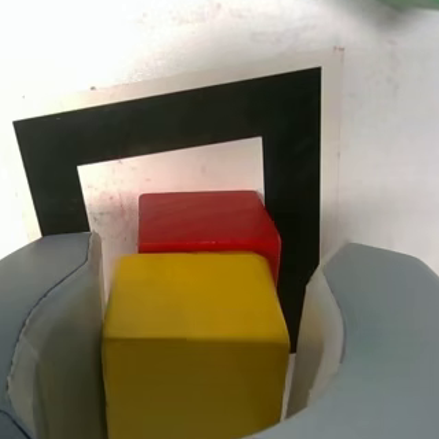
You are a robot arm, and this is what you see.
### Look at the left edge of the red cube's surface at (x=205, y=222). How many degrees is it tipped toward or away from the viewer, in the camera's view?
0 deg.

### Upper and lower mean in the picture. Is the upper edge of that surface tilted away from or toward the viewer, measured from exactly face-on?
Away.

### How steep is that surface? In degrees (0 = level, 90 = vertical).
90 deg.

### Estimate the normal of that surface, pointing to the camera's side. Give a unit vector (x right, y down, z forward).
[0.01, -0.92, -0.39]

